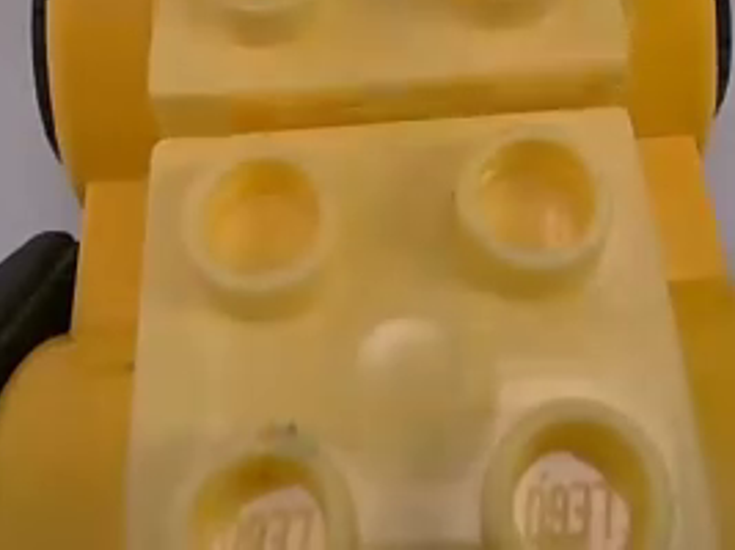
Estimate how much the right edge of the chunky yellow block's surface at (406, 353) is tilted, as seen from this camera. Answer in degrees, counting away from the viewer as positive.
-3
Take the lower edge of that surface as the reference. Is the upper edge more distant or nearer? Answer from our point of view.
more distant
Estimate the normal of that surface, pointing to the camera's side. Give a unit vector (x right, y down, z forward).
(-0.07, -0.32, -0.94)
